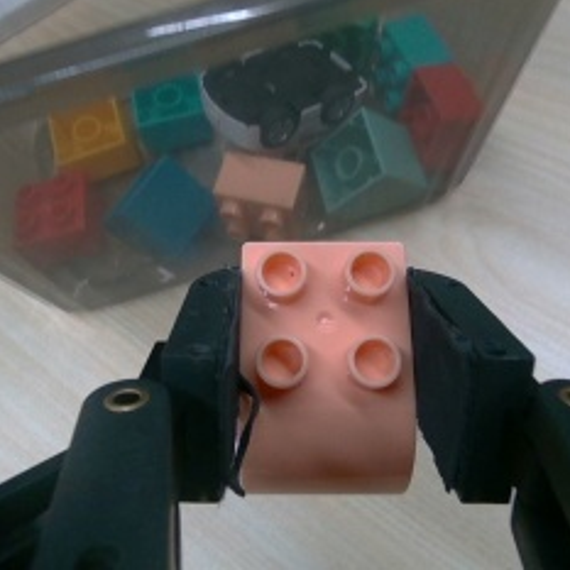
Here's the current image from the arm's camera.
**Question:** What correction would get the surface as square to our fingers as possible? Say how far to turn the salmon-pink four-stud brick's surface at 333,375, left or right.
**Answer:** turn it right by 4 deg

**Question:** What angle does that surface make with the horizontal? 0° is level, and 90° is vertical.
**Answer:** 4 deg

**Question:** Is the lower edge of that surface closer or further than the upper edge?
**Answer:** closer

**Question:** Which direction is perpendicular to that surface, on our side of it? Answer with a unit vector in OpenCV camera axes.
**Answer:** [-0.03, -0.40, -0.92]

